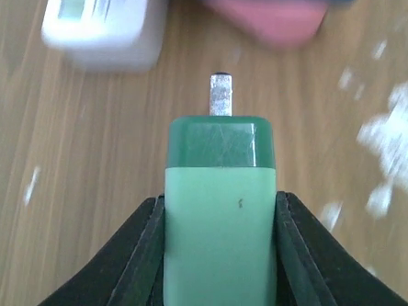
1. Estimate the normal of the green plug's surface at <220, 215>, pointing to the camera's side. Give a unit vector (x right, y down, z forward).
(-0.06, -0.13, -0.99)
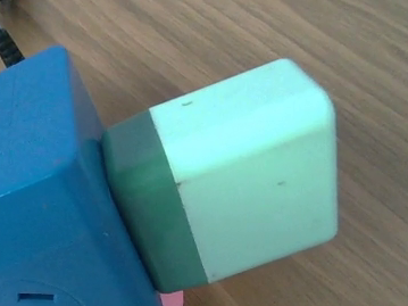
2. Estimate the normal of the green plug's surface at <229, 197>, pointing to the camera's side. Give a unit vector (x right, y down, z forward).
(0.26, 0.47, -0.84)
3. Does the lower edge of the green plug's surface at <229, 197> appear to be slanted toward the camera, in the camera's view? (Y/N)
N
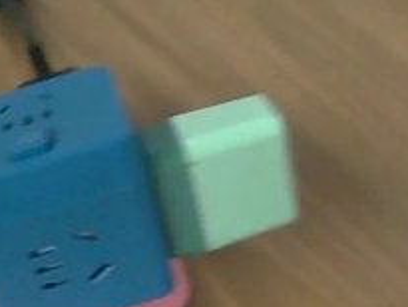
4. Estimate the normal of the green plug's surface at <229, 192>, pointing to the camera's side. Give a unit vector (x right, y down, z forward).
(0.22, 0.39, -0.89)
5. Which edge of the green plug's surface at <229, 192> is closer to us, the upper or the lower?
The upper edge.
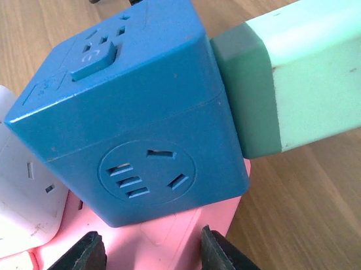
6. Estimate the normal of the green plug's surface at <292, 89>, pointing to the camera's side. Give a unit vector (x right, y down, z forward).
(0.08, 0.48, -0.87)
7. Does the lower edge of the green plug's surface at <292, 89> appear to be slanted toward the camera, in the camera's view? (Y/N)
N
